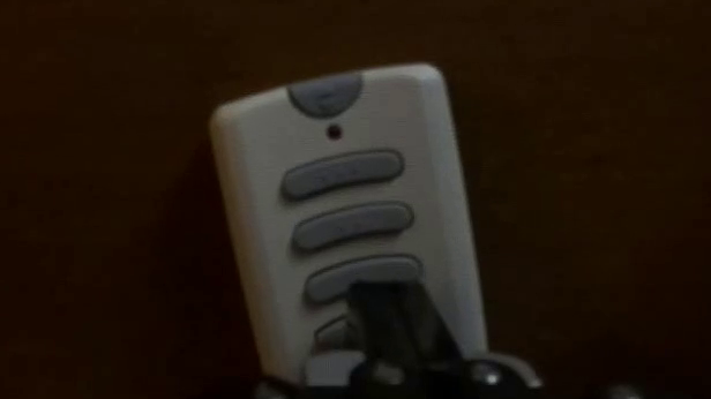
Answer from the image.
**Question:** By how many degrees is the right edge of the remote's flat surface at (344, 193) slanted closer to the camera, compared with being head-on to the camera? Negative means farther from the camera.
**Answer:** -8

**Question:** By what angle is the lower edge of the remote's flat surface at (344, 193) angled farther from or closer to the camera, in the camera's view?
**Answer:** 1 degree closer

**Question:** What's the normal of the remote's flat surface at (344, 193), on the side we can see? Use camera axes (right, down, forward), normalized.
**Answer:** (0.15, -0.01, -0.99)

